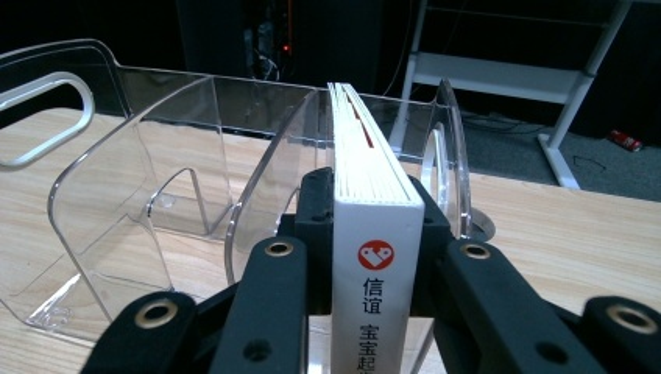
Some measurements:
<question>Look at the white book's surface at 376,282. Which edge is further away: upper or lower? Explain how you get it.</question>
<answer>Normal (right, down, forward): x=0.01, y=0.35, z=-0.94
Result: the lower edge</answer>
